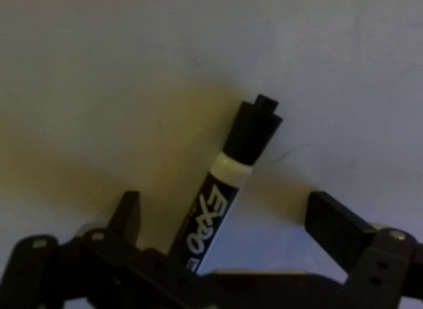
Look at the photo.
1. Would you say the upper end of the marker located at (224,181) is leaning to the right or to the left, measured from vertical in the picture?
to the right
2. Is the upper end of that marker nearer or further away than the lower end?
nearer
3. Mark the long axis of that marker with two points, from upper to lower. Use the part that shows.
(269,98) and (180,264)
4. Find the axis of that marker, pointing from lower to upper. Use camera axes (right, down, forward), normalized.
(0.43, -0.87, -0.25)
